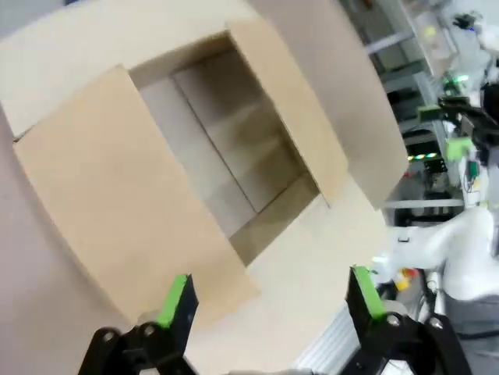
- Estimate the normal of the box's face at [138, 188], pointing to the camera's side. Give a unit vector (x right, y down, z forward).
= x=0.42, y=0.00, z=-0.91
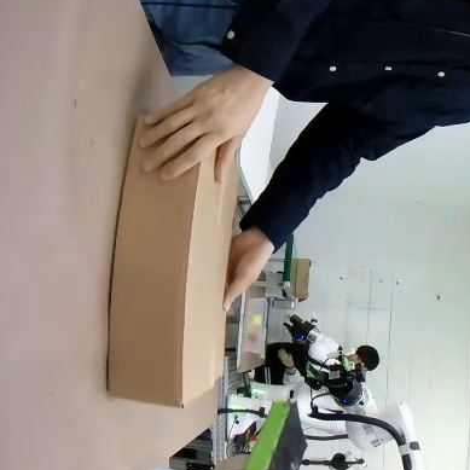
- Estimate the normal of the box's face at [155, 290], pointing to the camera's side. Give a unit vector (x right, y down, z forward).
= x=-0.13, y=-0.21, z=-0.97
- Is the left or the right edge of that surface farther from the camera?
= left
